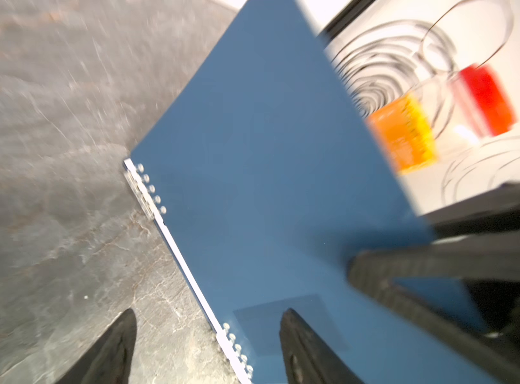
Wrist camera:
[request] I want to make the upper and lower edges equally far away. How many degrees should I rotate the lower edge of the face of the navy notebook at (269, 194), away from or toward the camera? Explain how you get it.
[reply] Normal (right, down, forward): (-0.30, 0.28, -0.91)
Result: Turn it toward the camera by 18°.
